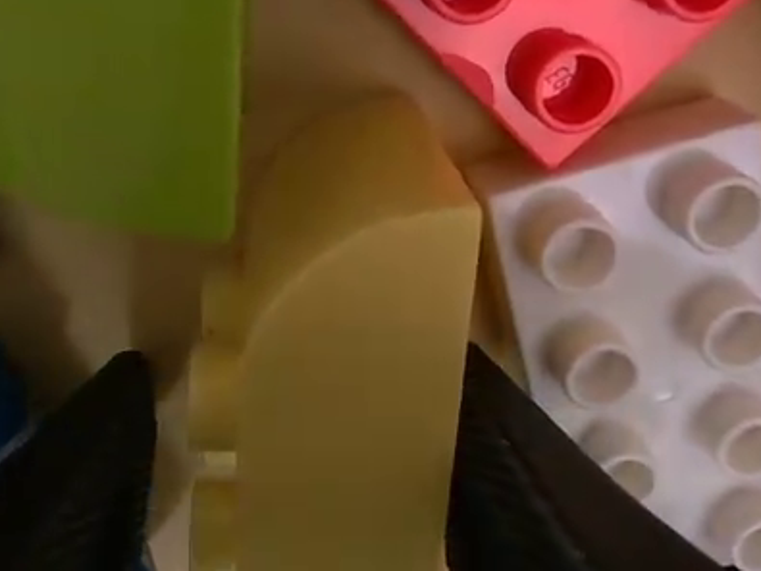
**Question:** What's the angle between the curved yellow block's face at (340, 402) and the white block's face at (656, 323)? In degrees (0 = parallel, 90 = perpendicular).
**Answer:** 3 degrees

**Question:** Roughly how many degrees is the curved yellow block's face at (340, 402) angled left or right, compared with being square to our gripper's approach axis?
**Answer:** 1 degree left

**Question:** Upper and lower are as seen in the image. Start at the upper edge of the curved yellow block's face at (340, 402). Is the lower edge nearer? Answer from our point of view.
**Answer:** no

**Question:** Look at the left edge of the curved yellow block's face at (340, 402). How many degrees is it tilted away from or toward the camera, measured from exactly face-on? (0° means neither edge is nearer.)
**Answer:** 3 degrees toward

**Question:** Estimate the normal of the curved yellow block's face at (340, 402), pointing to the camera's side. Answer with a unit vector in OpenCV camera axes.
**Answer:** (0.09, 0.51, -0.86)

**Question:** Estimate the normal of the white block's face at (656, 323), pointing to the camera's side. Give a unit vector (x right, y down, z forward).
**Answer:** (0.13, 0.49, -0.86)

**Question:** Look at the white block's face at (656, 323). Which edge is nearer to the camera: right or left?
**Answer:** left

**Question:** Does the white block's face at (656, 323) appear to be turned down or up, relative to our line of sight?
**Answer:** down

